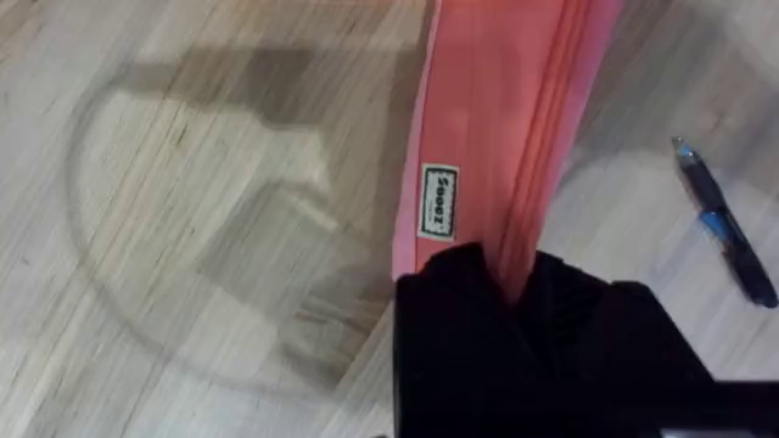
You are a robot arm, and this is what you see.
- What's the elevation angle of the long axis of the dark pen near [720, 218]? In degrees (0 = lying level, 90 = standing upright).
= 1 degree
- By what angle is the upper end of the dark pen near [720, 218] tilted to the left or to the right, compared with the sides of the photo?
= left by 28 degrees
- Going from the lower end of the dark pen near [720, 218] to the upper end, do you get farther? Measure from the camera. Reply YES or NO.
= NO
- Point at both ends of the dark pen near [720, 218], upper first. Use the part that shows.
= [676, 136] and [768, 308]
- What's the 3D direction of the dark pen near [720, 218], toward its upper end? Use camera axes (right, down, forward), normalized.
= (-0.59, -0.78, -0.23)
